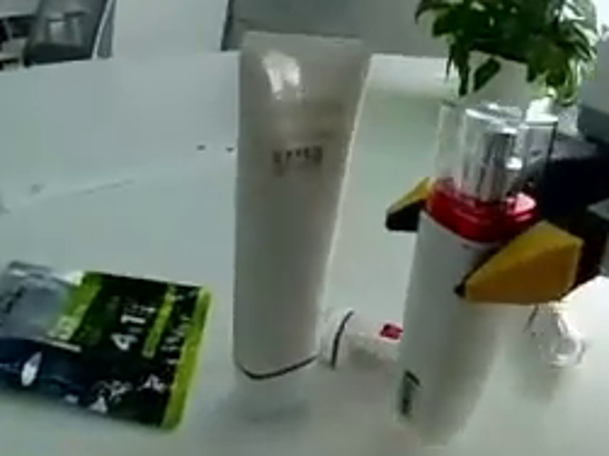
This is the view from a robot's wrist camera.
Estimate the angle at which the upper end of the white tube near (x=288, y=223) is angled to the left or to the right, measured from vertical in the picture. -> 7 degrees right
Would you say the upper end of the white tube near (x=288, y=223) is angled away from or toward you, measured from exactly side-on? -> Toward
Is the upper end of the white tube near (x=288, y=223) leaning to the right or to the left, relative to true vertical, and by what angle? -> 0 degrees
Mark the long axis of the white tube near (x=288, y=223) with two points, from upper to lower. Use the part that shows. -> (x=316, y=36) and (x=270, y=411)
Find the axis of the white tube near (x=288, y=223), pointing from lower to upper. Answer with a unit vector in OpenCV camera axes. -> (0.12, -0.89, -0.44)
